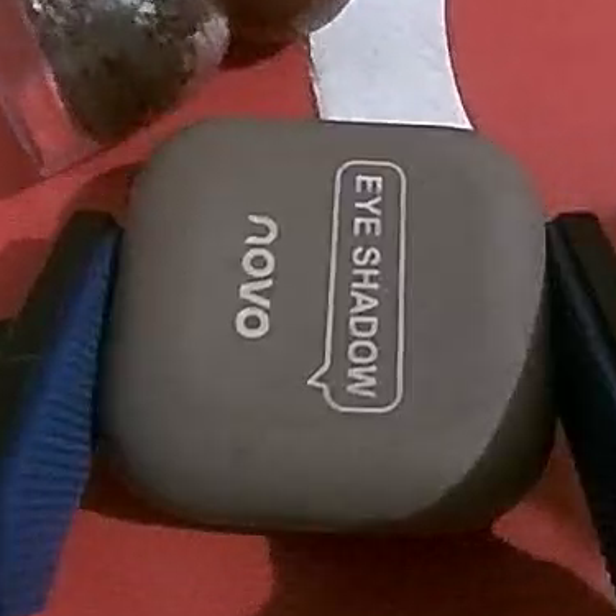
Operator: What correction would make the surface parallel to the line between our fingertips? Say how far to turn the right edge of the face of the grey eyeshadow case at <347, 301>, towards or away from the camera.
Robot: turn it towards the camera by 3°
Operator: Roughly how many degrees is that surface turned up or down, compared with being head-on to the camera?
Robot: up by 24°
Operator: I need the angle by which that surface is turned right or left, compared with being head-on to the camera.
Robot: right by 5°
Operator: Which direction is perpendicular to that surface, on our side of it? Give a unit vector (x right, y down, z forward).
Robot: [0.05, -0.40, -0.91]
